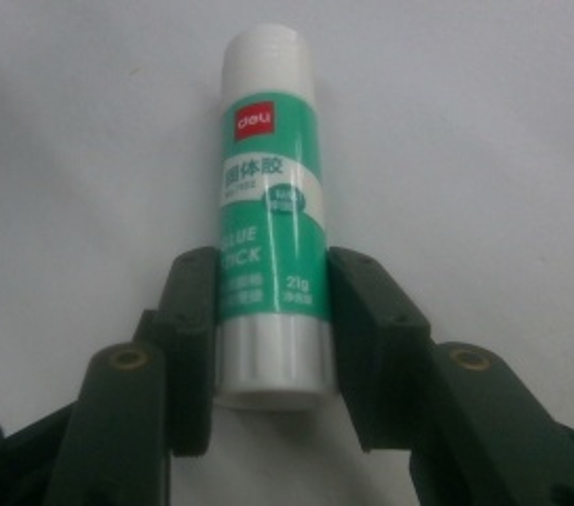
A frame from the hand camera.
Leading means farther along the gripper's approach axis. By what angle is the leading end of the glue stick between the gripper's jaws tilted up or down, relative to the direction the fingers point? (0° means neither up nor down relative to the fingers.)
46° up
